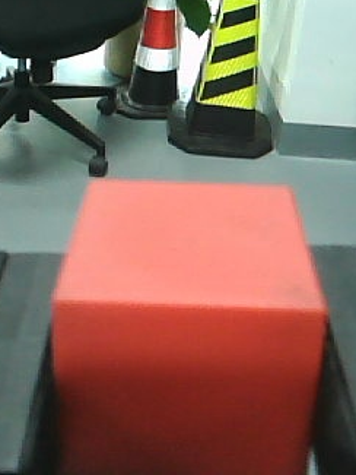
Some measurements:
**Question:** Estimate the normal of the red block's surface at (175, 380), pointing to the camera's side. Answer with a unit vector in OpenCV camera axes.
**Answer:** [0.11, 0.49, -0.87]

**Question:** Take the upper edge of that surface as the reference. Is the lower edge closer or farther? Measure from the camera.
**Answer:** Farther.

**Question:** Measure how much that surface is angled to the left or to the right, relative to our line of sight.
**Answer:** 8° right.

